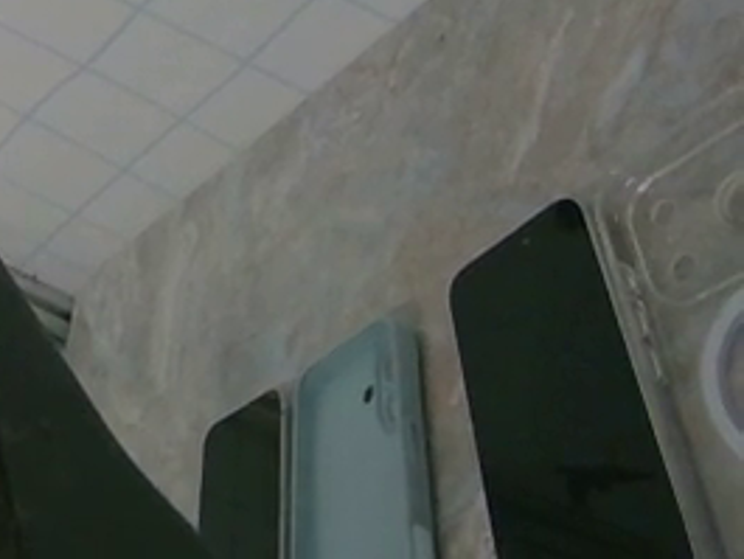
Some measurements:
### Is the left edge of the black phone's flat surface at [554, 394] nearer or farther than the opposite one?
Farther

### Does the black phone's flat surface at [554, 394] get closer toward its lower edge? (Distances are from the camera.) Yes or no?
Yes

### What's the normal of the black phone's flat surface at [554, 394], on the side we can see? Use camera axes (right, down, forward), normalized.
(-0.79, -0.34, -0.51)

